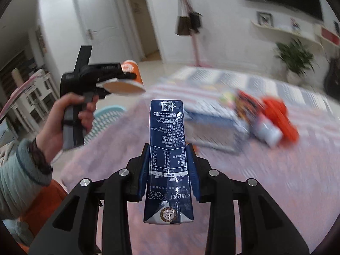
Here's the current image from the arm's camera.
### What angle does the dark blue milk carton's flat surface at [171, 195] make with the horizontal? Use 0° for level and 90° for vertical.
14°.

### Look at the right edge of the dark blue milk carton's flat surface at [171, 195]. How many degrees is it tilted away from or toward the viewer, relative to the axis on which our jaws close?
0°.

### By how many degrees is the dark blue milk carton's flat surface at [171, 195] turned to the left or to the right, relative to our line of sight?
0°.

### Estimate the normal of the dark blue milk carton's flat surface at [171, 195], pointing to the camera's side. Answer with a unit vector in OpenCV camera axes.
[0.00, -0.60, -0.80]

